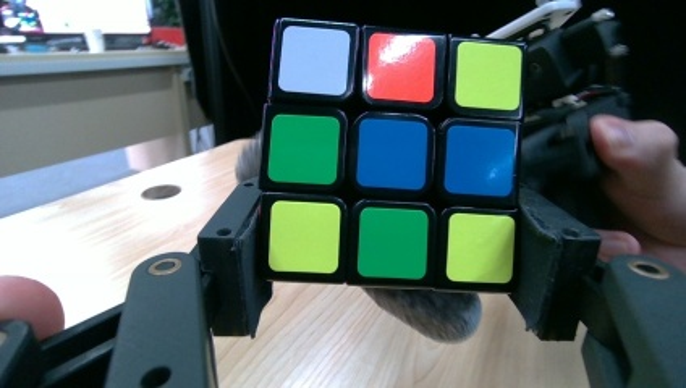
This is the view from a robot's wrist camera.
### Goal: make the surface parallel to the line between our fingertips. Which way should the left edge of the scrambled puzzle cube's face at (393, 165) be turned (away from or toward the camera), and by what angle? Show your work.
Normal (right, down, forward): [0.02, 0.02, -1.00]
Line between the fingertips: [1.00, 0.01, 0.00]
Result: Turn it 1 deg away from the camera

